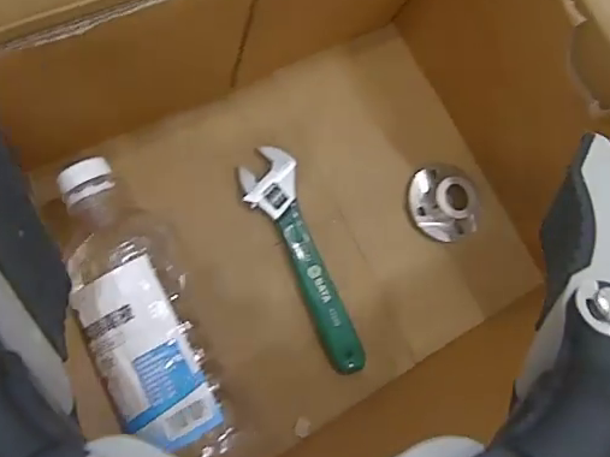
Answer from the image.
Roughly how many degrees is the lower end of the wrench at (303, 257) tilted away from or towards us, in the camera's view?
Towards by 1°.
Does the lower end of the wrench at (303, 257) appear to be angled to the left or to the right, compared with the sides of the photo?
Right.
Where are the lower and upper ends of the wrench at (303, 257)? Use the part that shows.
(355, 373) and (256, 150)
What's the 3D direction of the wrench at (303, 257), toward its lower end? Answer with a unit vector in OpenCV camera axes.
[0.41, 0.91, -0.06]
